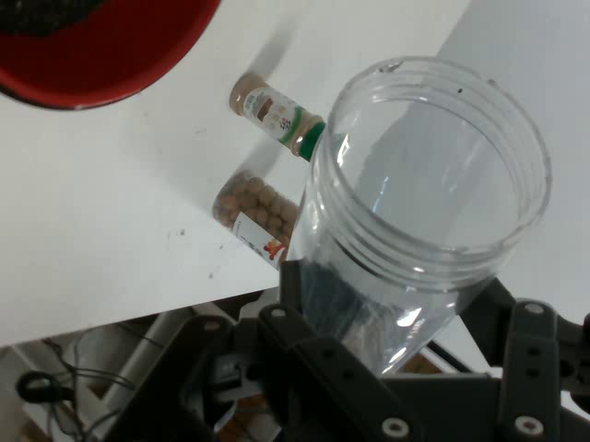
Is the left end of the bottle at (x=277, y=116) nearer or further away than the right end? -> further away
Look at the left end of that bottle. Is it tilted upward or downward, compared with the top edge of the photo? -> upward
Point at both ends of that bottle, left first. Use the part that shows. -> (x=235, y=85) and (x=319, y=145)
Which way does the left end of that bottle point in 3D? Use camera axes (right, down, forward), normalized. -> [-0.75, -0.58, 0.32]
